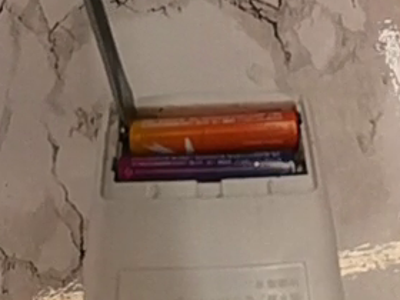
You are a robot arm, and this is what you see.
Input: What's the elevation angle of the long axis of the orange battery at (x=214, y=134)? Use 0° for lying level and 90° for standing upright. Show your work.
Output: Ends: right (x=299, y=129); left (x=129, y=138)
Axis, left to right (right, down, forward): x=1.00, y=-0.05, z=-0.03
Up: x=-0.23, y=-0.30, z=-0.92
Result: 11°
